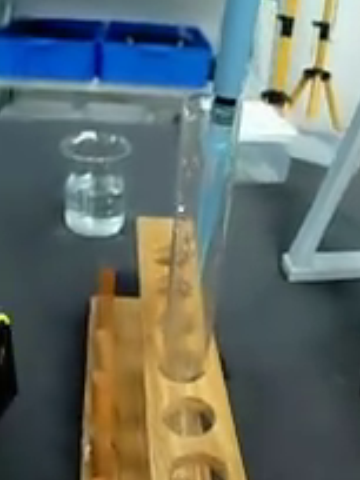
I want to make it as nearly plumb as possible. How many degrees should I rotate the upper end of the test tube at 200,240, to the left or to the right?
0°
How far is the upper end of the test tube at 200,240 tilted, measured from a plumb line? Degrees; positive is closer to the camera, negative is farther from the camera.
-4
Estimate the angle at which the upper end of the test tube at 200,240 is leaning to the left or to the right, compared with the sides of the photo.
right by 7°
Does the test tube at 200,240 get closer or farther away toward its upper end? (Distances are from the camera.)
closer
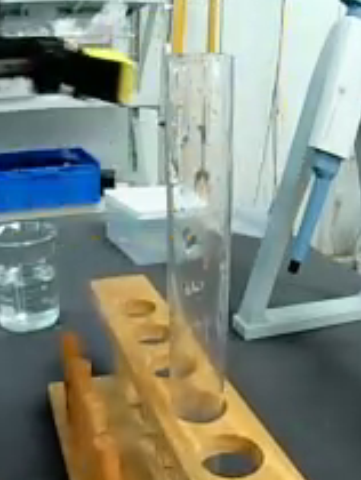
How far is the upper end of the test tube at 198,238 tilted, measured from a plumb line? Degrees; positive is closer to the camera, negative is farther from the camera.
2
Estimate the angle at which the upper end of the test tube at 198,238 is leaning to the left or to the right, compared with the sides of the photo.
0°
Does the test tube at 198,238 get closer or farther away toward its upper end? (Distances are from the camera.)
closer
